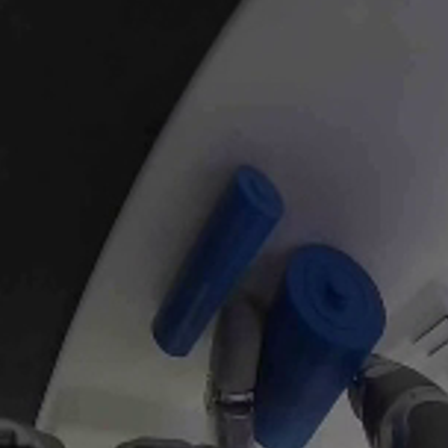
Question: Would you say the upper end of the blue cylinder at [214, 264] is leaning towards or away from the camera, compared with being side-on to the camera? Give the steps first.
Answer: Ends: upper [268, 179]; lower [164, 350]
Axis, lower to upper (right, down, forward): (0.51, -0.69, -0.52)
Result: Towards.

